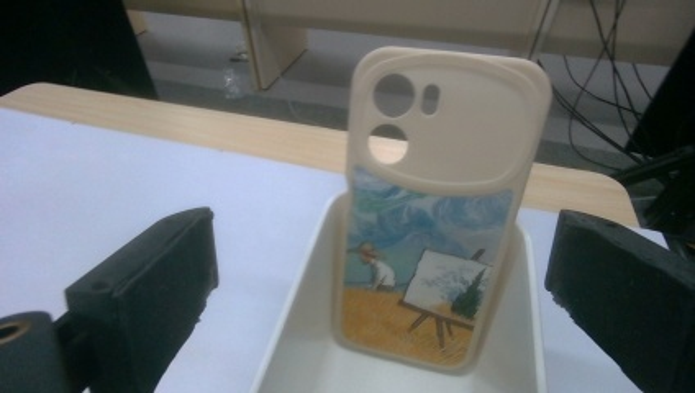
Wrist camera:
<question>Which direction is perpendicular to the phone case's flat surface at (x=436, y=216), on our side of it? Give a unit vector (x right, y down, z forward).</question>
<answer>x=-0.24, y=0.37, z=-0.90</answer>
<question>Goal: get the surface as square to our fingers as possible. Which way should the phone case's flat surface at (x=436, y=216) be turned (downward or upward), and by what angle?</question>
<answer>turn it 5° upward</answer>
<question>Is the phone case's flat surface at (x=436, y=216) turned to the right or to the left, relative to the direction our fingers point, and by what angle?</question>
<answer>14° to the left</answer>
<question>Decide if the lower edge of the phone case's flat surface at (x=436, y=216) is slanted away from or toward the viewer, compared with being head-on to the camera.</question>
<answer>away from the viewer</answer>
